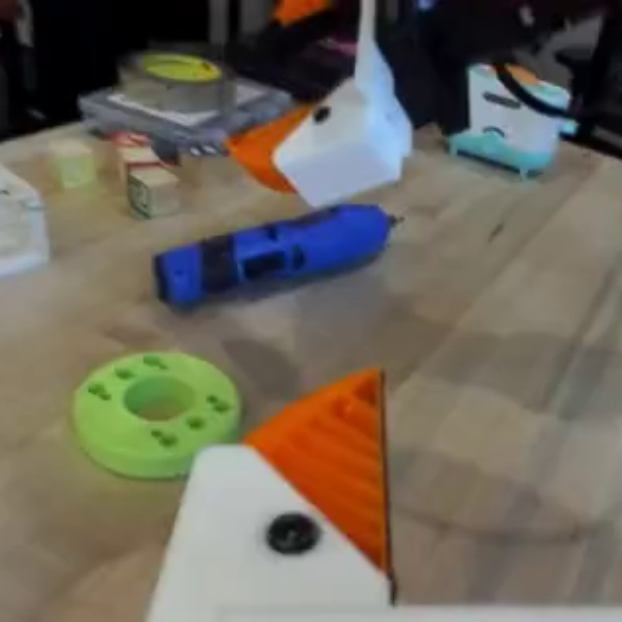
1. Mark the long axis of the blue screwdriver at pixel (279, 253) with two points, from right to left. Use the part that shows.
(398, 225) and (154, 283)
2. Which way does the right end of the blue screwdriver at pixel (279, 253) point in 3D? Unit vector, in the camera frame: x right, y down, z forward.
(0.84, -0.26, 0.48)
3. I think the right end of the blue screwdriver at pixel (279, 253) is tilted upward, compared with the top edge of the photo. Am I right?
Yep.
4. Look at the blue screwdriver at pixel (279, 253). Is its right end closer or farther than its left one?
Farther.
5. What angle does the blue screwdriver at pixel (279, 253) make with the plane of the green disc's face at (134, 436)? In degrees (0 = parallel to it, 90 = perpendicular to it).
2°.
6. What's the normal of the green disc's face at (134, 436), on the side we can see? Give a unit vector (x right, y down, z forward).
(0.10, -0.83, -0.55)
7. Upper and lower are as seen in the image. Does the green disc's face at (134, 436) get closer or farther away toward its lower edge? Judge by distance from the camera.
Closer.
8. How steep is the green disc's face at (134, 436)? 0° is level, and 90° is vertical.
1°.
